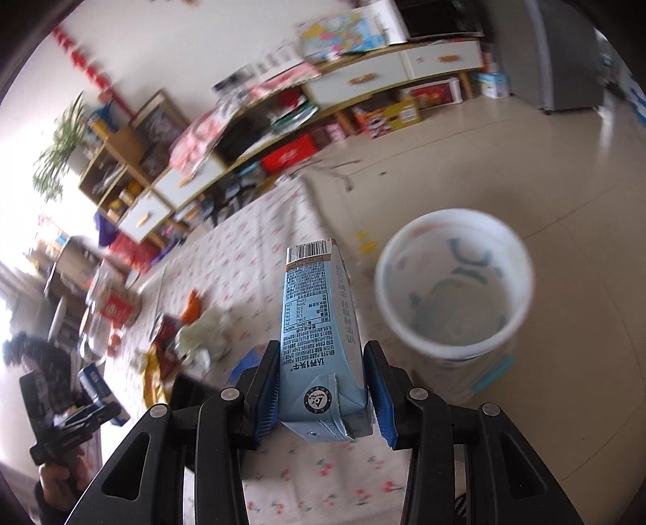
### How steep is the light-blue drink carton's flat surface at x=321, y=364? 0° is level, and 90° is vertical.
15 deg

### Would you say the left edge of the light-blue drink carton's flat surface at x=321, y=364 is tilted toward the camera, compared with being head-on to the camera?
No

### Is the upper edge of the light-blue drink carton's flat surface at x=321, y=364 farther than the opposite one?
Yes

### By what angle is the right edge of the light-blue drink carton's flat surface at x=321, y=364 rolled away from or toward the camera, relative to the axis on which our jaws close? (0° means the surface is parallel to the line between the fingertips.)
16 deg toward the camera

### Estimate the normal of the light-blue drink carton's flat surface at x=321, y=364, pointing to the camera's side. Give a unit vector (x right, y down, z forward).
x=-0.28, y=-0.74, z=-0.61

